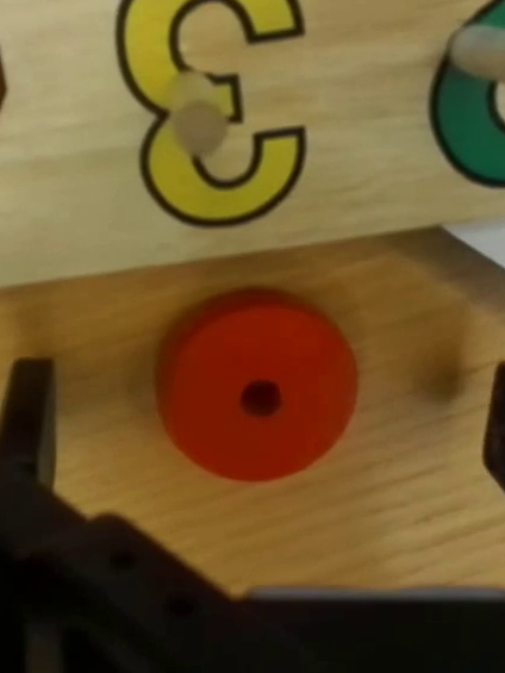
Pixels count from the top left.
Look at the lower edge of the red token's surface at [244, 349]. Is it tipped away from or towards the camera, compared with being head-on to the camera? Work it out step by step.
Normal (right, down, forward): x=0.18, y=0.38, z=-0.91
Result: away from the camera

